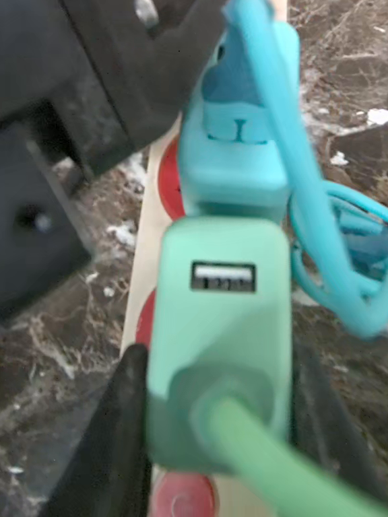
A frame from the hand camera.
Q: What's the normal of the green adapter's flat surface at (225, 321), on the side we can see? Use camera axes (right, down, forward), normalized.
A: [-0.05, -0.08, -1.00]
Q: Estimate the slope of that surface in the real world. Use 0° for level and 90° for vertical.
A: 10°.
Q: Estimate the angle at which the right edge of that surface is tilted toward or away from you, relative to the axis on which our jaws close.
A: 0°.
